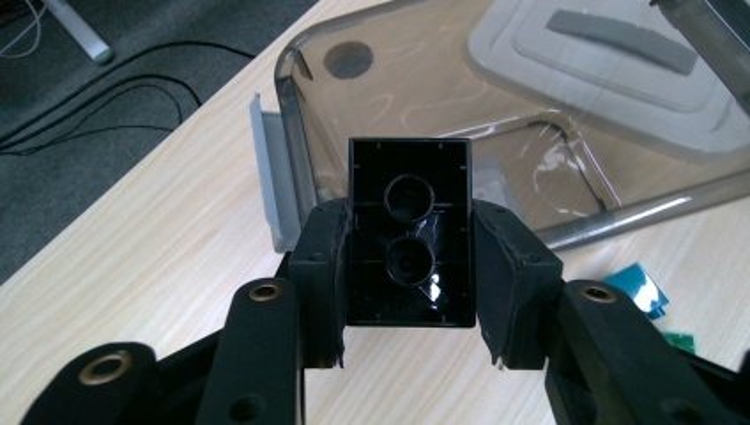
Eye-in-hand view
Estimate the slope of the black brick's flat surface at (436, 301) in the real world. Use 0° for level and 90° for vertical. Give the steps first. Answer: Normal (right, down, forward): (-0.02, -0.14, -0.99)
Up: (-0.11, -0.39, -0.91)
Result: 16°
